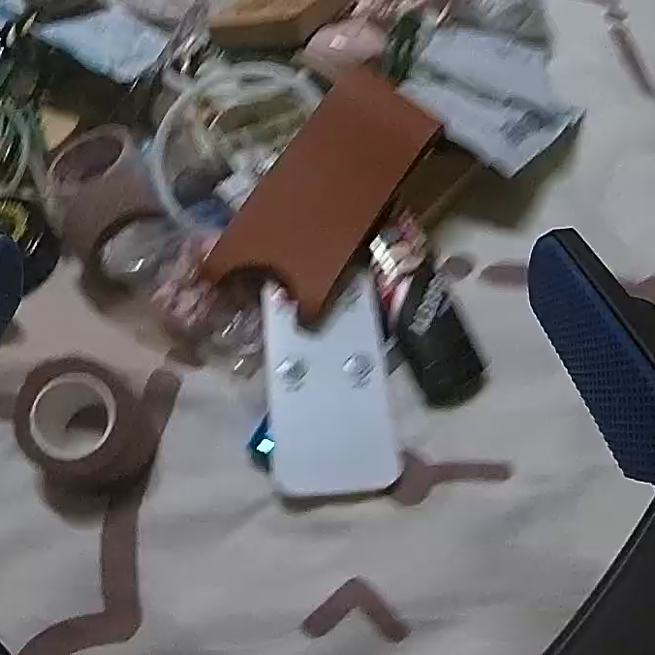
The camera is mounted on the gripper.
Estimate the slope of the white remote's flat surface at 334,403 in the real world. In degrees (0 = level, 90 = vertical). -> 8°.
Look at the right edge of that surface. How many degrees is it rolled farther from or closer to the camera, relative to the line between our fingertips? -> Farther by 2°.
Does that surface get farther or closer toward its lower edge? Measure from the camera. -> Closer.
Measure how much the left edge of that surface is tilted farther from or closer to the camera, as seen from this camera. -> Closer by 7°.
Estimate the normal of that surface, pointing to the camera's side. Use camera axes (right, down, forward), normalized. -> (0.10, -0.46, -0.88)
